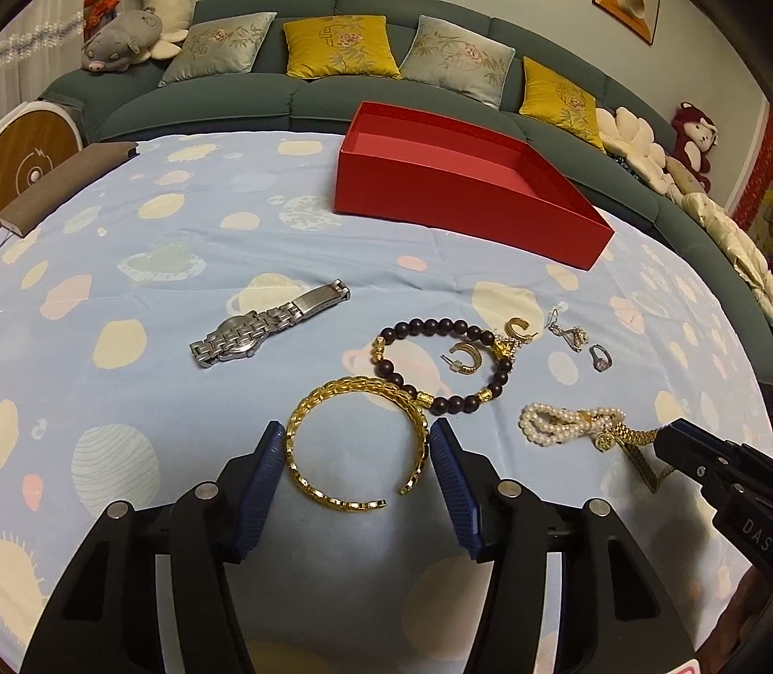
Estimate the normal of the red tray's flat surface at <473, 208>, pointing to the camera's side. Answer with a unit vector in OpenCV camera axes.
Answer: (-0.02, 0.80, -0.60)
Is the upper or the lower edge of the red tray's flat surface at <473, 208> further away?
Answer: the lower edge
